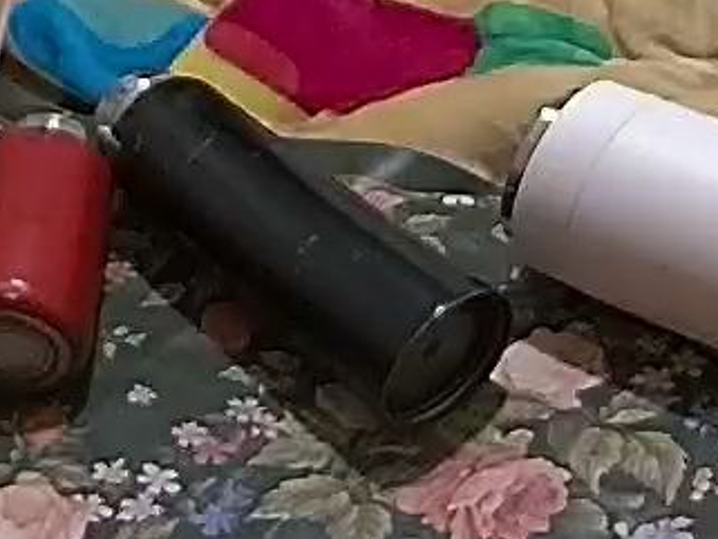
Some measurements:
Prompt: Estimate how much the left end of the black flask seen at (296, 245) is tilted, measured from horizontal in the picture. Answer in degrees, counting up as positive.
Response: 40

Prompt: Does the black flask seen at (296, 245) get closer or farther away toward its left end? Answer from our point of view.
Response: Farther away

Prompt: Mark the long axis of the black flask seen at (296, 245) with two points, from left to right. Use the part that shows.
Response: (116, 88) and (481, 392)

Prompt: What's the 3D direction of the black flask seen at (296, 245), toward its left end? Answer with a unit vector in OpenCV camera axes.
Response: (-0.64, -0.54, 0.54)

